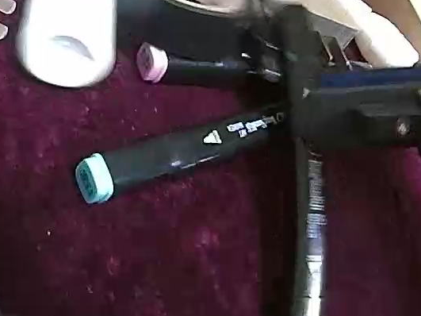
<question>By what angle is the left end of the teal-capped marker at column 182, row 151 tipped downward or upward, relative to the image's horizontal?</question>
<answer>17° down.</answer>
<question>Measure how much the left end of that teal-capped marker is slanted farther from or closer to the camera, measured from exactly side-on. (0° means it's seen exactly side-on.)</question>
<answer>39° closer.</answer>
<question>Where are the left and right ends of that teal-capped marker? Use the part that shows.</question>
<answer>column 75, row 183 and column 286, row 117</answer>
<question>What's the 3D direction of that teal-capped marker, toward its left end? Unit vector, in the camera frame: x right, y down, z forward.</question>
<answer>(-0.73, 0.23, -0.64)</answer>
